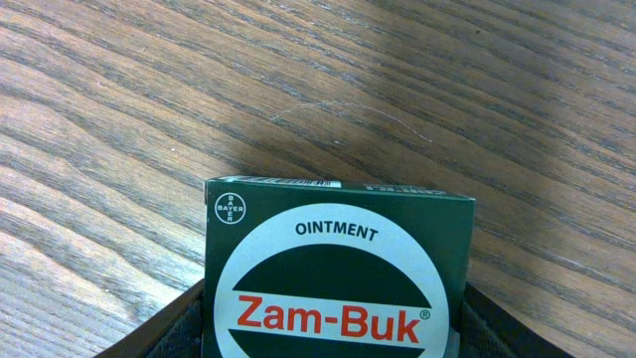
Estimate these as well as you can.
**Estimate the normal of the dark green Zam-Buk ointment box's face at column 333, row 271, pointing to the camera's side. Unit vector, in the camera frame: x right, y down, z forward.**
x=-0.06, y=0.02, z=-1.00

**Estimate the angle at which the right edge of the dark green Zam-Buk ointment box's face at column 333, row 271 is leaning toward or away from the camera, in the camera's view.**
1° toward the camera.

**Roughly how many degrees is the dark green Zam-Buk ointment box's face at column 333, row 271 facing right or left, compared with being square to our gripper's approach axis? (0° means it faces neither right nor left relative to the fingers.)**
3° left.

